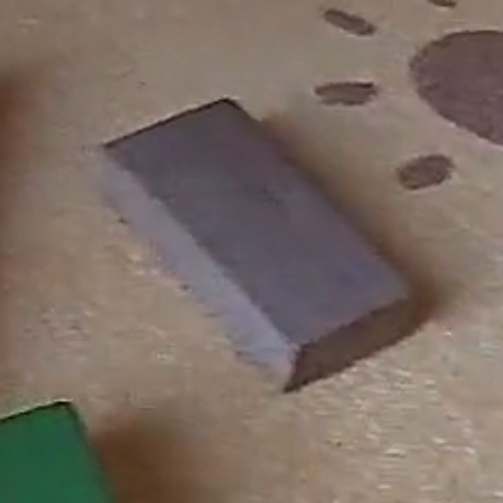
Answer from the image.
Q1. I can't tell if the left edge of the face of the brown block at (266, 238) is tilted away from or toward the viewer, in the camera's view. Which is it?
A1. toward the viewer

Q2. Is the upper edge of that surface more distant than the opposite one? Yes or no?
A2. yes

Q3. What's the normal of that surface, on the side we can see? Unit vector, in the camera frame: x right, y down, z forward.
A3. (0.11, -0.65, -0.75)

